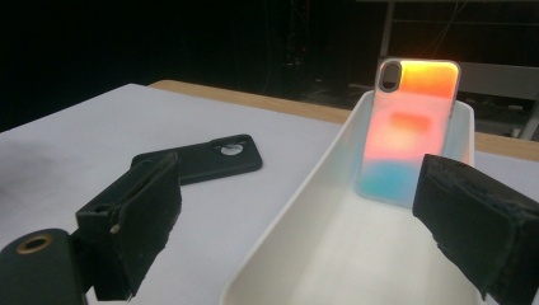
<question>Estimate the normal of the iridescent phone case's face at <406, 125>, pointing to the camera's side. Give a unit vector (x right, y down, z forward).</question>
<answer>x=-0.30, y=0.03, z=-0.95</answer>
